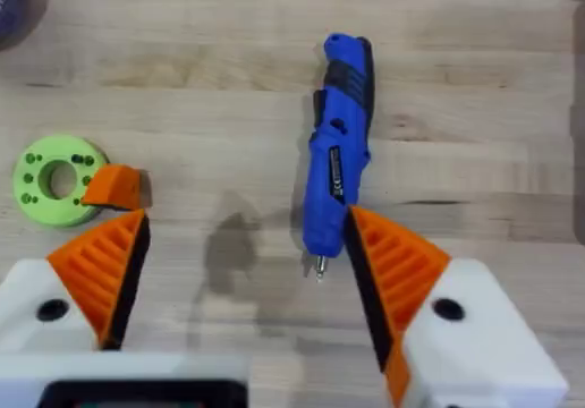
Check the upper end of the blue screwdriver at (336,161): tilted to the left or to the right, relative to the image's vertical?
to the right
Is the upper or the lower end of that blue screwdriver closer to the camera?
the lower end
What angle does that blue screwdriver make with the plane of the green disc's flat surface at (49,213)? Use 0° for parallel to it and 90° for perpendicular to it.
3°
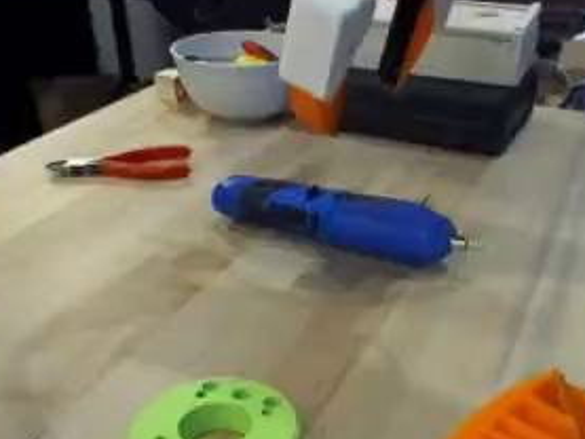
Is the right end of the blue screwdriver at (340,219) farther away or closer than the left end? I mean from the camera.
closer
